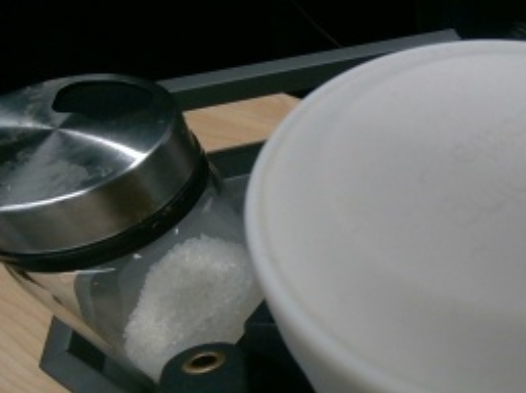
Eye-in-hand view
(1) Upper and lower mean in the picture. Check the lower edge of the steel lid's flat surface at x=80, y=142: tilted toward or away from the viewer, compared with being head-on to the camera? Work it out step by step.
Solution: Normal (right, down, forward): x=-0.23, y=-0.69, z=-0.68
Result: Toward the viewer
